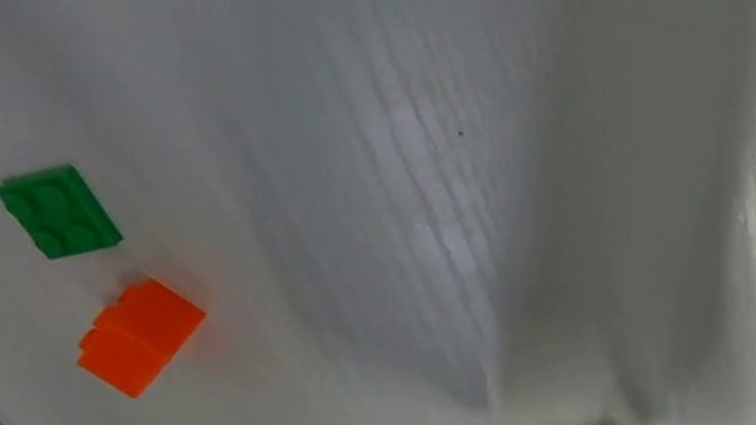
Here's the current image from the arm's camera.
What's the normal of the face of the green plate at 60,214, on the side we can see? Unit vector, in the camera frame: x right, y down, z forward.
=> (-0.20, 0.42, -0.88)
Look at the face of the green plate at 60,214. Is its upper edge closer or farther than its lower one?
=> Closer
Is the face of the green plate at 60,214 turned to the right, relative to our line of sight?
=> No
